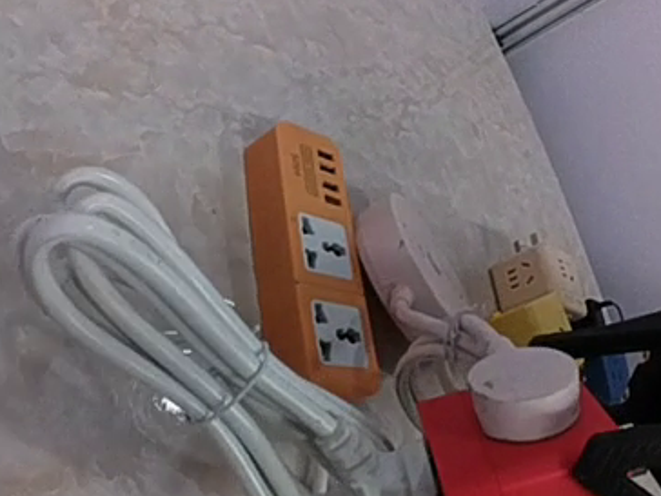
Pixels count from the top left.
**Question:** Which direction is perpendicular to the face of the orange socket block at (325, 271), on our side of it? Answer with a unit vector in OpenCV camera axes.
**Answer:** (0.62, -0.44, -0.65)

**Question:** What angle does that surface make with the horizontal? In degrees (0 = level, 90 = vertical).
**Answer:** 4°.

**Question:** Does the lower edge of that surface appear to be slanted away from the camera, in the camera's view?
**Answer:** No.

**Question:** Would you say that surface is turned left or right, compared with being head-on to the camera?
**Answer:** Right.

